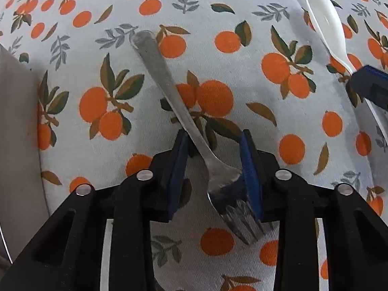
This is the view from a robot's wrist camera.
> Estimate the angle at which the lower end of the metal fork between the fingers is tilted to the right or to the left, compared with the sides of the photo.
30° to the right.
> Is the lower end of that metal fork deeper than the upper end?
No.
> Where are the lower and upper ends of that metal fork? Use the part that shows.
259,239 and 140,30
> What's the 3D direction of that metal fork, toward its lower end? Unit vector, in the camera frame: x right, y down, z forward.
x=0.48, y=0.87, z=-0.12
